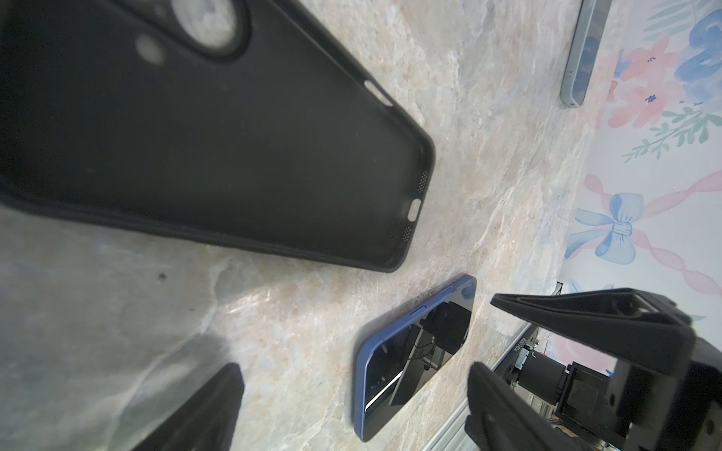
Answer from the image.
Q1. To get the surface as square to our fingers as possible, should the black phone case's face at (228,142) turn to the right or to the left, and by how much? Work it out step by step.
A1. Normal (right, down, forward): [0.67, 0.21, -0.71]
Fingers: [-0.04, -0.43, 0.90]
Result: Turn it 40 deg to the left

